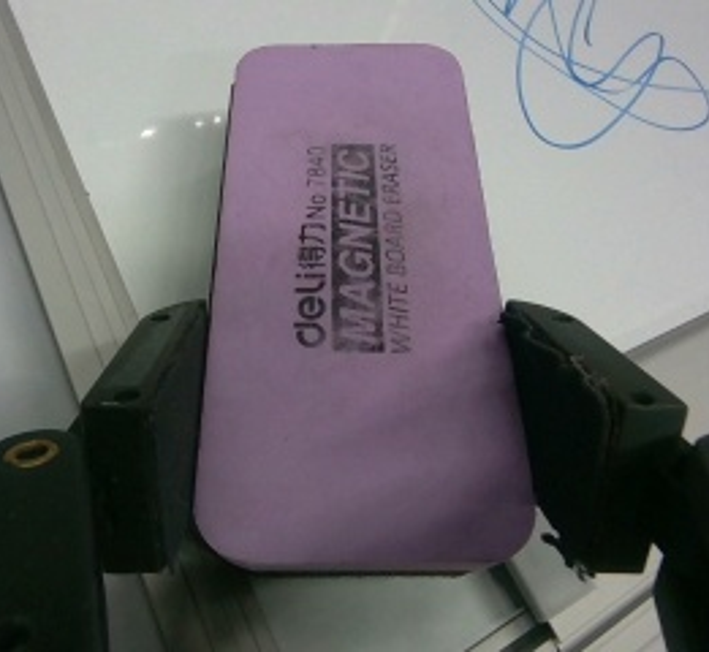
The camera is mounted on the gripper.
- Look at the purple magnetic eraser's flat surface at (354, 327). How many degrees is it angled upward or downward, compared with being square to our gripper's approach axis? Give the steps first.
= Normal (right, down, forward): x=0.10, y=-0.41, z=-0.91
Fingers: x=-0.09, y=-0.32, z=0.94
Result: 42 degrees upward.
